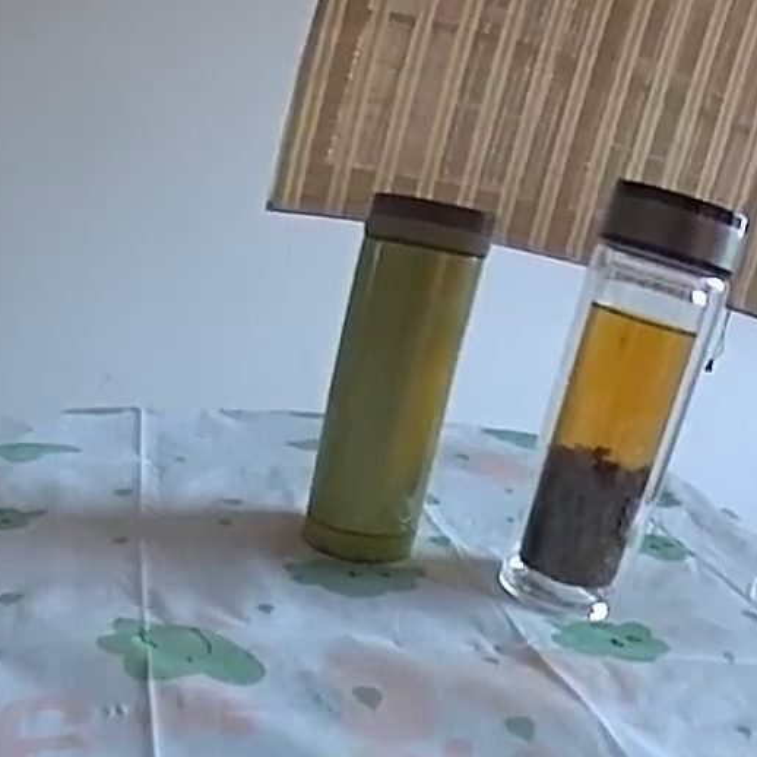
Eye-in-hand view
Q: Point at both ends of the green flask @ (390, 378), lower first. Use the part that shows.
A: (357, 561) and (428, 198)
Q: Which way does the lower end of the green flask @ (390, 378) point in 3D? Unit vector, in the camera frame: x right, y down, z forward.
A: x=-0.16, y=0.97, z=0.15
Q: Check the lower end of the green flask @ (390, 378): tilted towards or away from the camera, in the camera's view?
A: Away.
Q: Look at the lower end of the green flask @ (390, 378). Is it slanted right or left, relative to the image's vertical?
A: Left.
